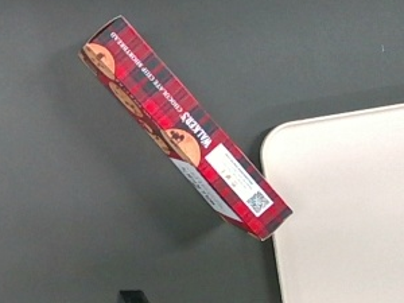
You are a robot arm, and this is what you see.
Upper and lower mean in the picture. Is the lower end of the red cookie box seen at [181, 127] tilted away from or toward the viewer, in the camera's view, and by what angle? 8 deg away from the viewer
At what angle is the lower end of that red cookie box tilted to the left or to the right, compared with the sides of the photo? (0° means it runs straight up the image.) 40 deg to the right
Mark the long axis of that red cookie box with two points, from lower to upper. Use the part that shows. [271, 236] and [99, 29]
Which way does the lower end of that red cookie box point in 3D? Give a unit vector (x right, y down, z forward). x=0.60, y=0.77, z=0.19
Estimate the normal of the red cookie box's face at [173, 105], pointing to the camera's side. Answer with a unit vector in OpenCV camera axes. x=0.22, y=0.07, z=-0.97
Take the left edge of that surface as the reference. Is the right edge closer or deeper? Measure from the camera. Deeper
